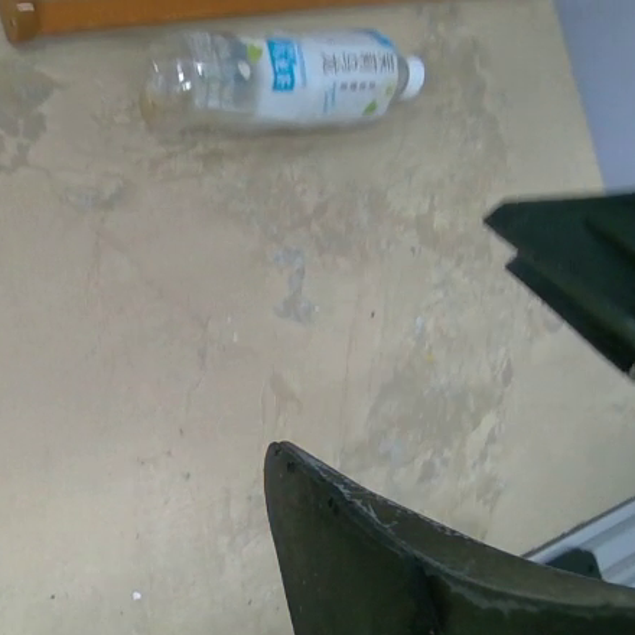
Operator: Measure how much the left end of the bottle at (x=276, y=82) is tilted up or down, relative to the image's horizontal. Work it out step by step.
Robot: Ends: left (x=141, y=90); right (x=424, y=74)
Result: 3° down
